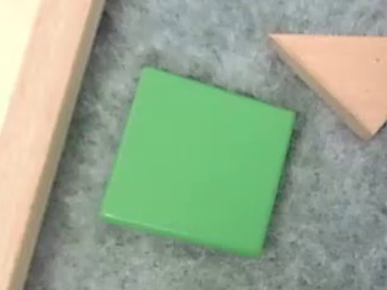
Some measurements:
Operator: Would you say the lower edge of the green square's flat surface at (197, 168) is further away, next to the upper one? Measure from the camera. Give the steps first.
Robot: Normal (right, down, forward): [-0.02, -0.24, -0.97]
Result: no
